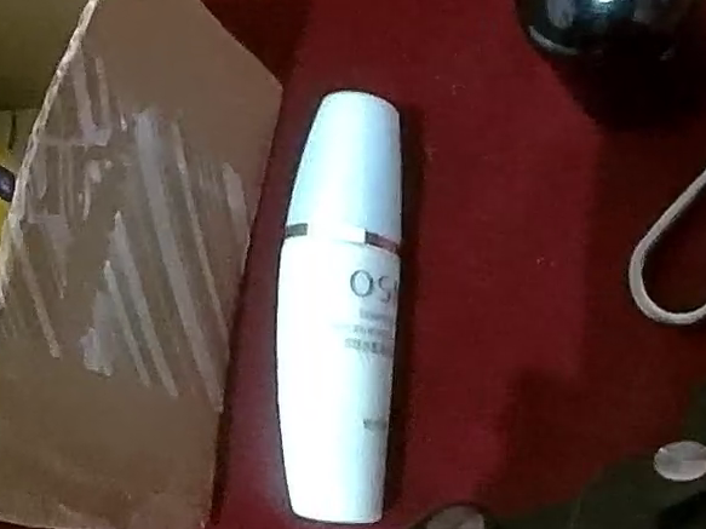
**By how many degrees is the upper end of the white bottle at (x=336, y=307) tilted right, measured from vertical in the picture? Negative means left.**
4

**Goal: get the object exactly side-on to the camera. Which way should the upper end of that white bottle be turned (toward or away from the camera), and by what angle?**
Turn it 9 degrees toward the camera

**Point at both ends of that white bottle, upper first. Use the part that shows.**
(x=364, y=93) and (x=333, y=522)

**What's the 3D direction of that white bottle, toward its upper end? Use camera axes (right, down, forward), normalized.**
(0.13, -0.97, 0.20)

